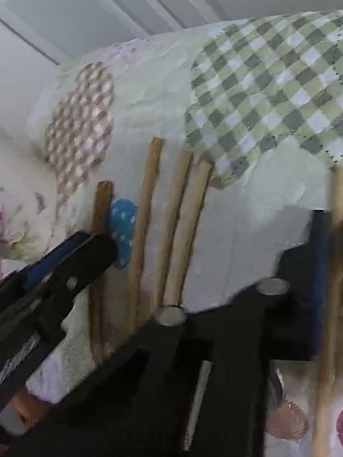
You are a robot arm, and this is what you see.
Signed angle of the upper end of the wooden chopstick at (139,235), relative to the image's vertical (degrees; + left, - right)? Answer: -8
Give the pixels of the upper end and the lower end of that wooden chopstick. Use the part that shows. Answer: (158,137) and (132,334)
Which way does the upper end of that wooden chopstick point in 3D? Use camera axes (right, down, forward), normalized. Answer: x=0.17, y=-0.99, z=0.02
